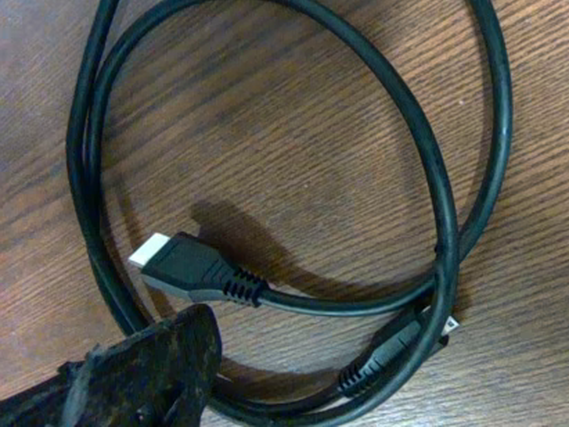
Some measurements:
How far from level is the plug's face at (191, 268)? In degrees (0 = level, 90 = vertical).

43 deg

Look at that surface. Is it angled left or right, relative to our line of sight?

left

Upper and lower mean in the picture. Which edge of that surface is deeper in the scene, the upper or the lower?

upper

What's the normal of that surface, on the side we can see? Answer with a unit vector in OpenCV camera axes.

x=-0.31, y=-0.53, z=-0.79

